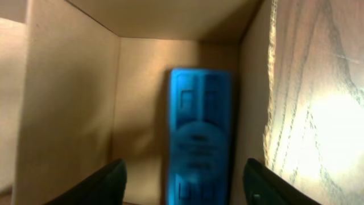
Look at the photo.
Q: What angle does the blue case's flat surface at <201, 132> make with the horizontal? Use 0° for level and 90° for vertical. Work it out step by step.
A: Normal (right, down, forward): [-0.11, 0.01, -0.99]
Up: [-0.15, -0.01, -0.99]
Result: 2 deg
